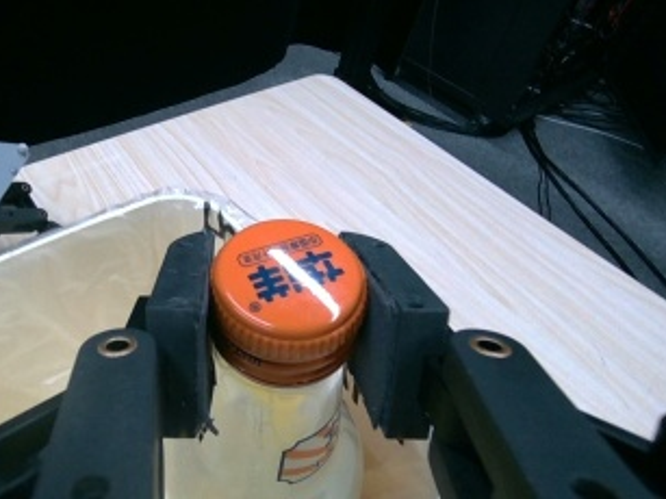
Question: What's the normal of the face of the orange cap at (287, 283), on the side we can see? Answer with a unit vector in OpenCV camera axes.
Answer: [0.15, -0.73, -0.67]

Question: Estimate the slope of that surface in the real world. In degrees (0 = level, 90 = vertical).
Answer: 6°

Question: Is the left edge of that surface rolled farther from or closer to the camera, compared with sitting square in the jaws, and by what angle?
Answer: 1° closer to the camera

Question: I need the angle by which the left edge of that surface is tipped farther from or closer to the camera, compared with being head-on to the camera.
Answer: 7° closer to the camera

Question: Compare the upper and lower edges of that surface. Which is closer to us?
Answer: the lower edge

